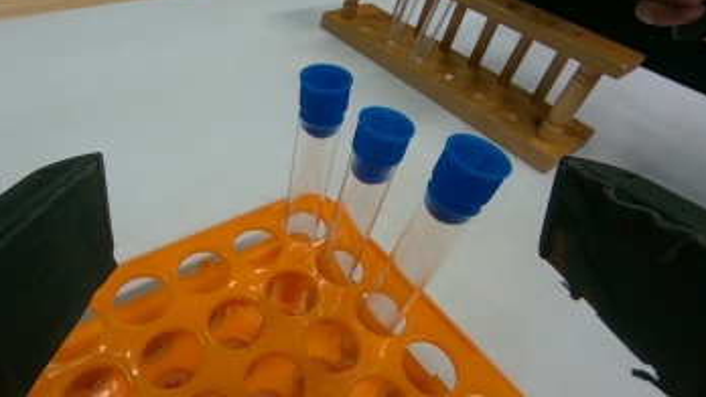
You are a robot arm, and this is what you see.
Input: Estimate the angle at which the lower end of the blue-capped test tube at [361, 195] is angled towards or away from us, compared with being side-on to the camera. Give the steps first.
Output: Ends: lower [331, 281]; upper [391, 109]
Axis, upper to lower (right, down, forward): [-0.23, 0.68, 0.70]
Result: 46° away from us.
